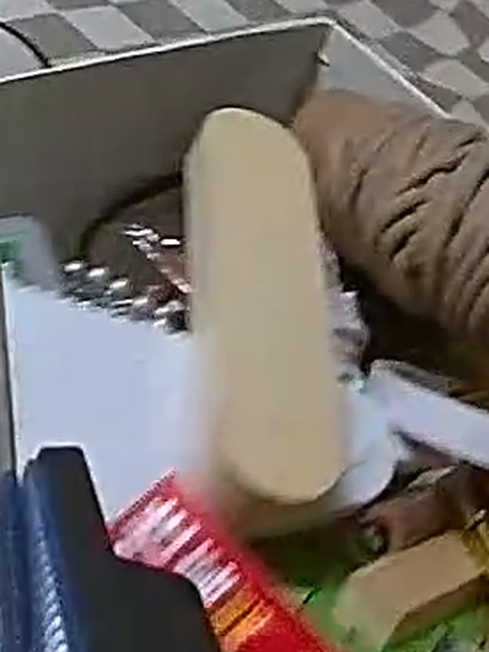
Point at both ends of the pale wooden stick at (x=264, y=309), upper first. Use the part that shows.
(x=230, y=107) and (x=290, y=511)

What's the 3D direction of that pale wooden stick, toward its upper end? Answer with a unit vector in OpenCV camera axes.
(-0.11, -0.77, 0.63)

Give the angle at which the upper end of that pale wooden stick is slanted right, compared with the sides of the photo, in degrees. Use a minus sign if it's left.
-9

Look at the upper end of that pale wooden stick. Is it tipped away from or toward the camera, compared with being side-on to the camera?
Away.

